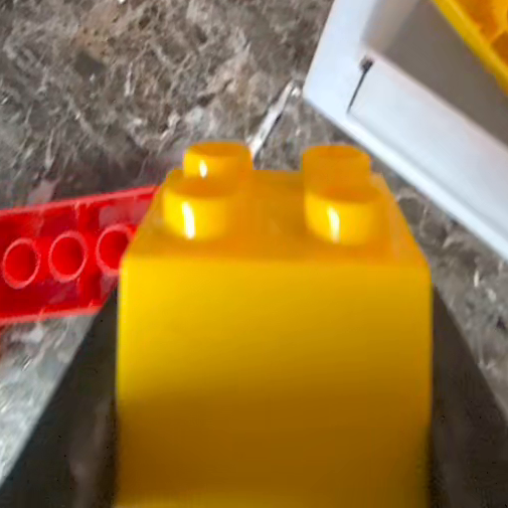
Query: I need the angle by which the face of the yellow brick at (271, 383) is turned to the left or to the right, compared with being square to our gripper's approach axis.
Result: To the left by 1 degree
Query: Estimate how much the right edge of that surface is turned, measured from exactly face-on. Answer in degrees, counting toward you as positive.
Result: 0
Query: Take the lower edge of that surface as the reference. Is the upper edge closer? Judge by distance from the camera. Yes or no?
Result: Yes
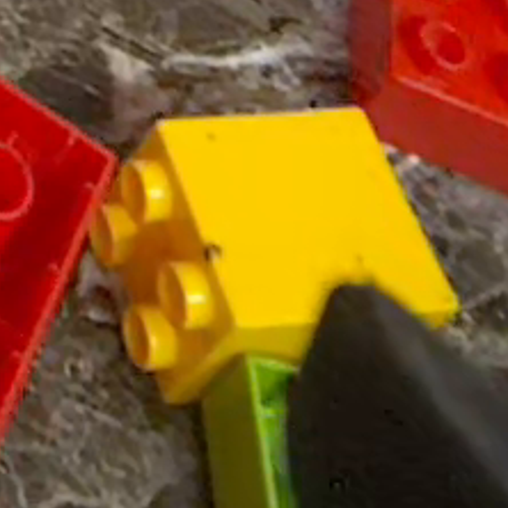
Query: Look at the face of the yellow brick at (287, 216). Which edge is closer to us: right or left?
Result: The left edge
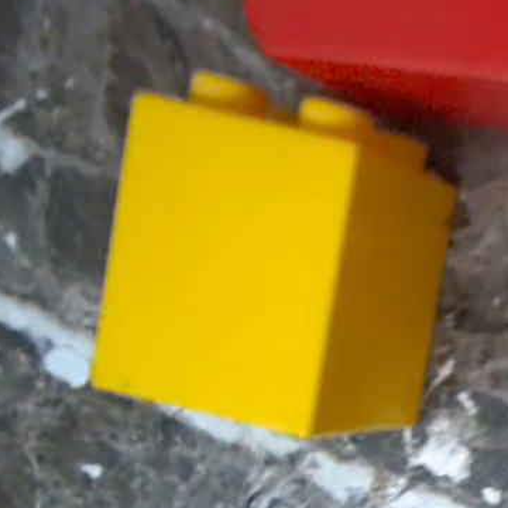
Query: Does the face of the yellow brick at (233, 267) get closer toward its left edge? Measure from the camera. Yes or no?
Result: No
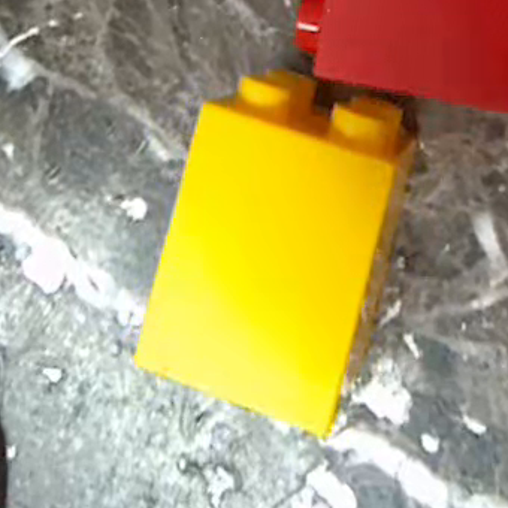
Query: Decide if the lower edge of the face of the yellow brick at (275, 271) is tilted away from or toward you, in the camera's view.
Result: Away from me
